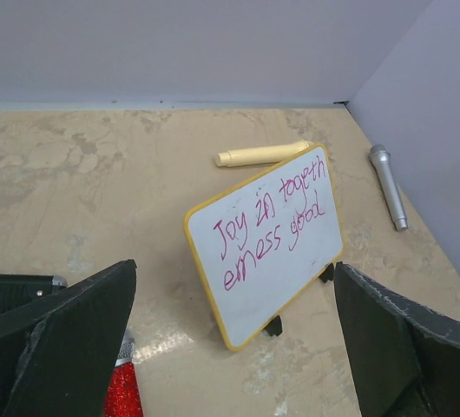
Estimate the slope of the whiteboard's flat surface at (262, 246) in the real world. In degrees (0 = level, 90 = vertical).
37°
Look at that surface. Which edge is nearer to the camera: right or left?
Left
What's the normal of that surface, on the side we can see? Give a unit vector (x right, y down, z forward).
(0.64, 0.06, -0.77)
